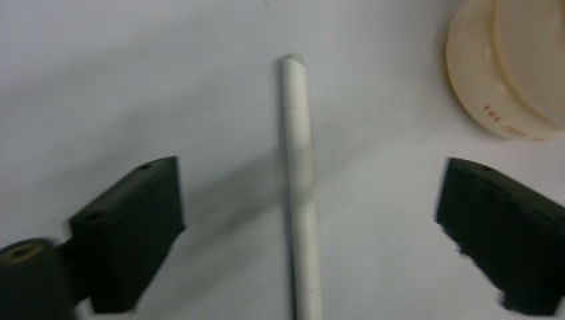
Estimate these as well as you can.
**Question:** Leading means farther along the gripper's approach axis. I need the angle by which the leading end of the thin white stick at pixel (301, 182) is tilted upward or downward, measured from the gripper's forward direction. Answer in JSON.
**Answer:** {"direction": "up", "degrees": 72}

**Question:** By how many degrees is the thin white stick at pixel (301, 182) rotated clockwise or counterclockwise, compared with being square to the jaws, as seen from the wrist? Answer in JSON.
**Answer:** {"direction": "CCW", "degrees": 4}

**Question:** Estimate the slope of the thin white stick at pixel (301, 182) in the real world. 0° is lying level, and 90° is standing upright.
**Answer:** 2°.

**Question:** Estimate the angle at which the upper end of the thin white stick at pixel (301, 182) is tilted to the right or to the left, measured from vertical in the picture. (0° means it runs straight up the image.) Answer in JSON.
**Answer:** {"direction": "left", "degrees": 4}

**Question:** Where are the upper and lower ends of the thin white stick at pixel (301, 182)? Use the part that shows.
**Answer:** (292, 55) and (311, 319)

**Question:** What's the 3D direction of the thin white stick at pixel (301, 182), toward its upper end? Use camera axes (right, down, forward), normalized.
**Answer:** x=-0.07, y=-1.00, z=0.01

